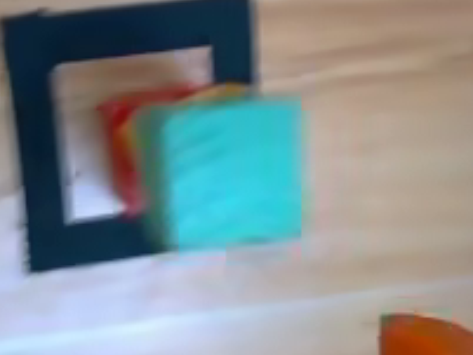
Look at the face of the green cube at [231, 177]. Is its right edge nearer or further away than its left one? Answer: further away
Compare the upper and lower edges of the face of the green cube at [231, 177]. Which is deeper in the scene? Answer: lower
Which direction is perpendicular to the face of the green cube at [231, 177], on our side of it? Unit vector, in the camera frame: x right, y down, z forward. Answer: (0.26, 0.14, -0.96)
